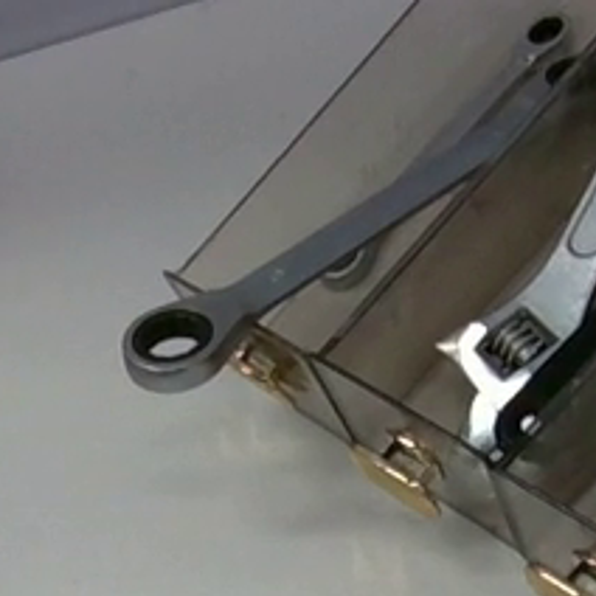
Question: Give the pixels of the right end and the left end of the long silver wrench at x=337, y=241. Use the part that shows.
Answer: x=577, y=81 and x=131, y=378

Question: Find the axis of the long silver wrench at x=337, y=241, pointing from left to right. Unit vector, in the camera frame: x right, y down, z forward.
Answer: (0.72, -0.46, 0.53)

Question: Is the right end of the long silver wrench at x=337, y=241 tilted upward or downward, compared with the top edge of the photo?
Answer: Up

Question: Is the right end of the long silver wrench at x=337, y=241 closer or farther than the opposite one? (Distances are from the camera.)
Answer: Farther

